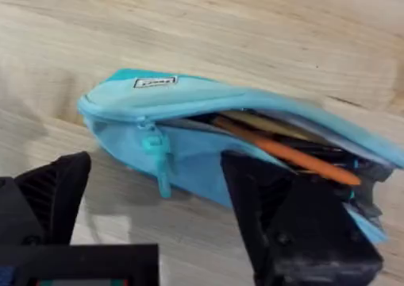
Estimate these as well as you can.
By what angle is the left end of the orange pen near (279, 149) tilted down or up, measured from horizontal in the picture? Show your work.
Ends: left (213, 120); right (359, 185)
Result: Up by 24 degrees.
